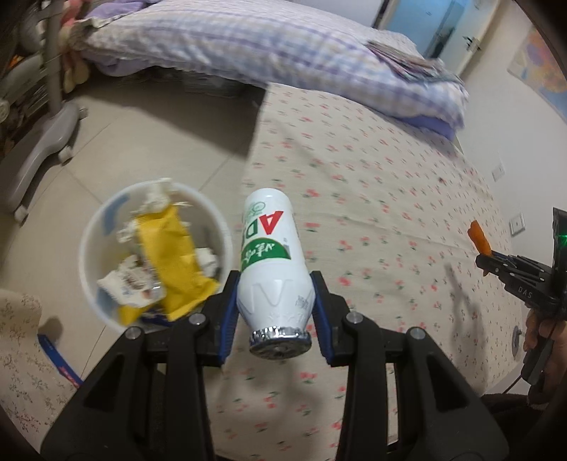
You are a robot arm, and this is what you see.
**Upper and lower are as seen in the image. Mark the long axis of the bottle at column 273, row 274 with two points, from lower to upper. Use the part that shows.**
column 281, row 359 and column 266, row 188

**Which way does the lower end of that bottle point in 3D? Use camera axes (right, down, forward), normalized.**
[0.11, 0.71, -0.69]

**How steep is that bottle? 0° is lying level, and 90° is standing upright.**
19 degrees

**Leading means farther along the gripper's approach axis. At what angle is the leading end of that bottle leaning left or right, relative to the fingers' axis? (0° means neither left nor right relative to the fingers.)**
left by 5 degrees

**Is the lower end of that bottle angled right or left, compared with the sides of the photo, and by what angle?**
right by 5 degrees

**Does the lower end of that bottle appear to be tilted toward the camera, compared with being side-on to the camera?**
yes

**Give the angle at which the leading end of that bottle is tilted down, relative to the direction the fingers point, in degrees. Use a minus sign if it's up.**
-29

